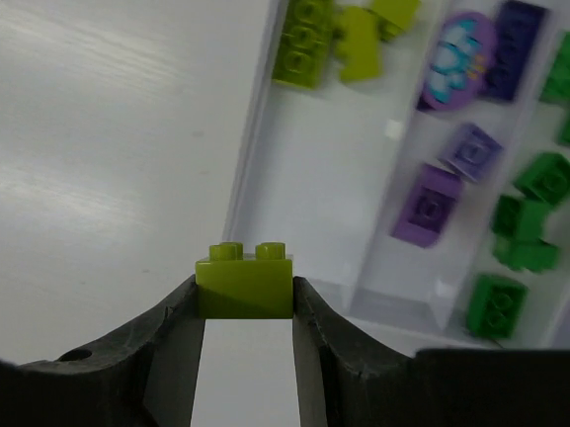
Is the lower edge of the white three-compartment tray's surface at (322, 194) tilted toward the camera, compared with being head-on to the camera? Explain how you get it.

Normal (right, down, forward): (0.04, 0.20, -0.98)
Result: no

